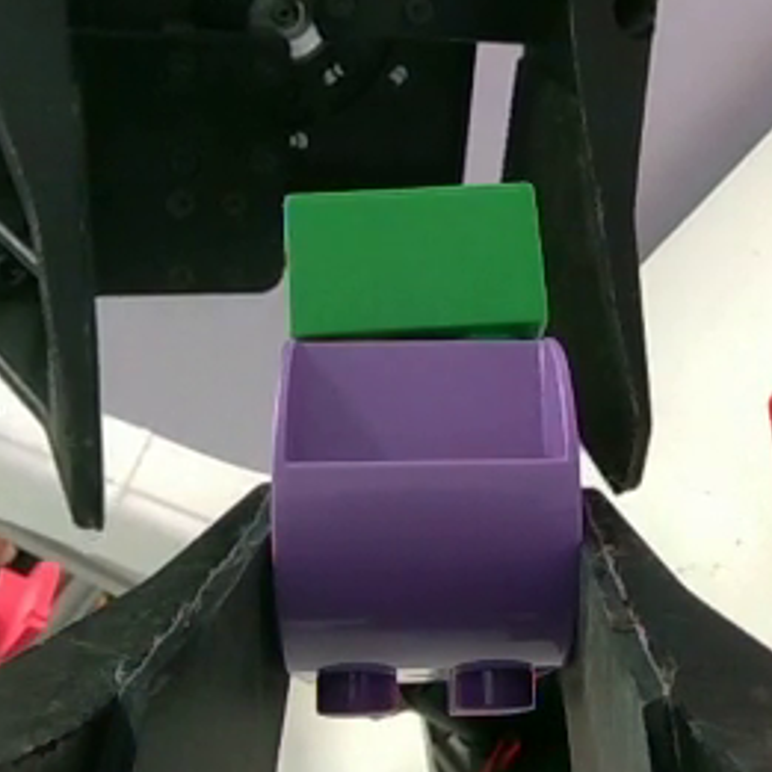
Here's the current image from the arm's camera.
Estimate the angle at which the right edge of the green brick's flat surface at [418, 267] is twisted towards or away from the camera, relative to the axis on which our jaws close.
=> 5° away from the camera
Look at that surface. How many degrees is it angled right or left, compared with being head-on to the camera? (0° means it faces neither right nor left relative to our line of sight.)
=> 2° right
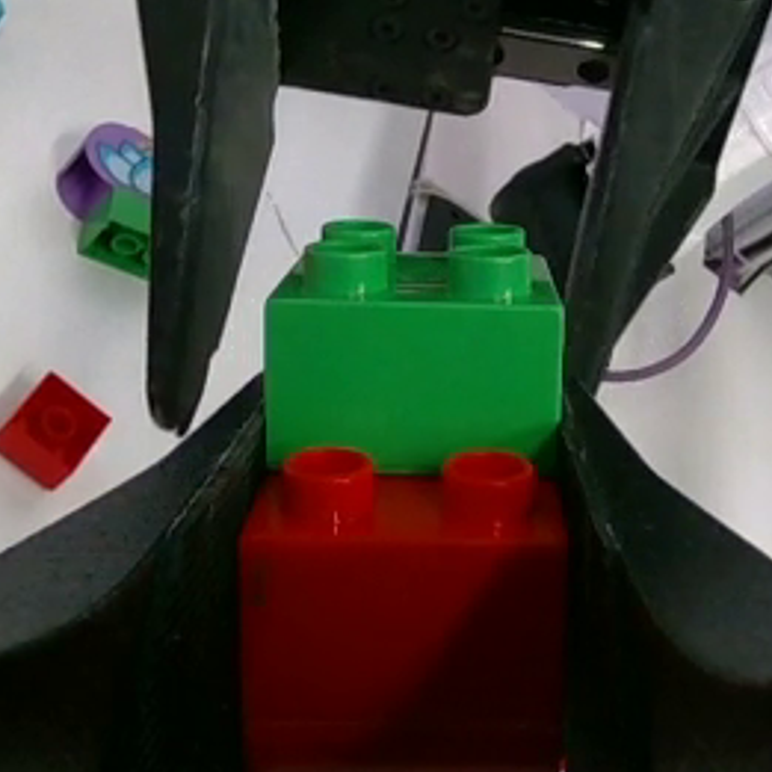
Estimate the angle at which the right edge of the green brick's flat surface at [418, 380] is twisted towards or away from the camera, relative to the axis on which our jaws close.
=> 1° away from the camera
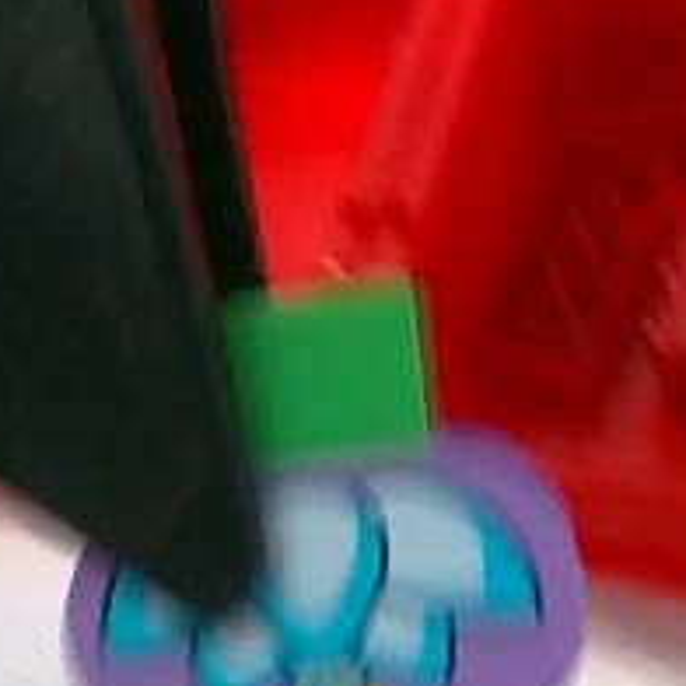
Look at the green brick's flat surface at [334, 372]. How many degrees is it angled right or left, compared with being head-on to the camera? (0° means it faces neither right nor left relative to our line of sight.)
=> 3° left
